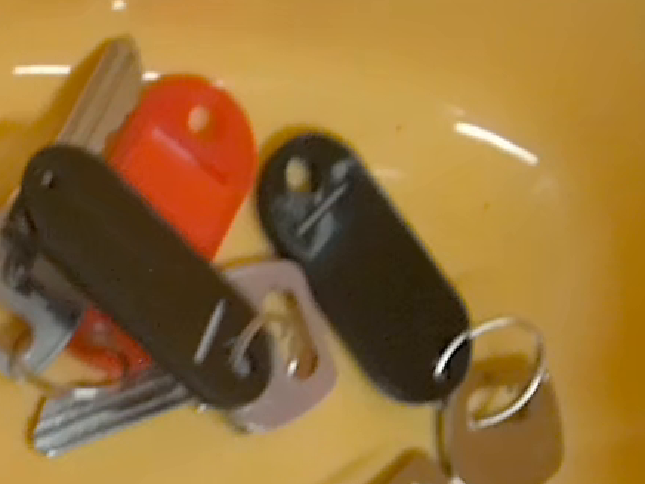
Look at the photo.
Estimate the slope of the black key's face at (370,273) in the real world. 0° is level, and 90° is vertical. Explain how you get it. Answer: Normal (right, down, forward): (0.50, -0.17, -0.85)
Up: (0.55, -0.24, -0.80)
Result: 6°.
